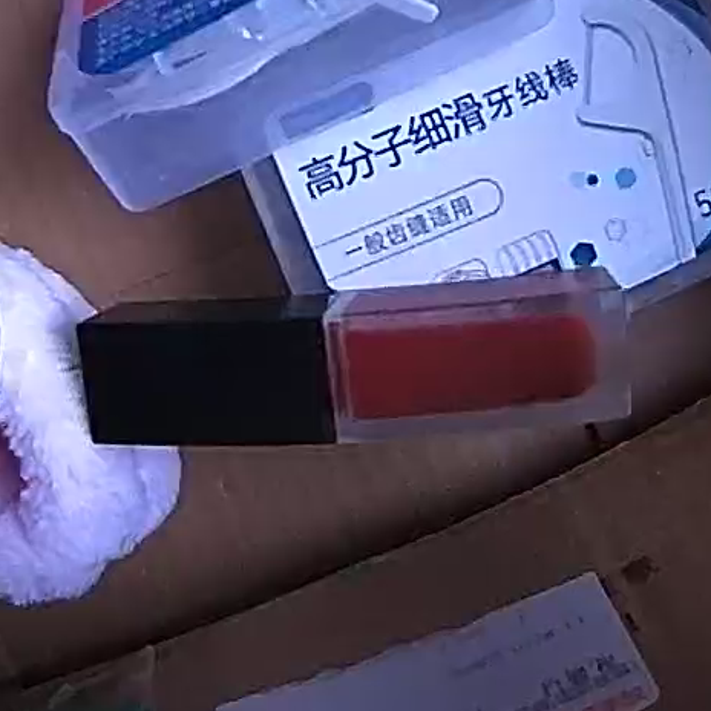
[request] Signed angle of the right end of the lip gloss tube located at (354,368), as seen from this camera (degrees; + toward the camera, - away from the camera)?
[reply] 8
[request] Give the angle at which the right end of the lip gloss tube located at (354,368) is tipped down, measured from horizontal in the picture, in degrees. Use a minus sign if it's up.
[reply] -5
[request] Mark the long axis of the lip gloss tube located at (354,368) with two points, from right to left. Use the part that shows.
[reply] (629,336) and (79,380)
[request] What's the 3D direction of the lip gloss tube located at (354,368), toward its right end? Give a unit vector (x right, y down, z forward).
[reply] (0.99, -0.09, -0.12)
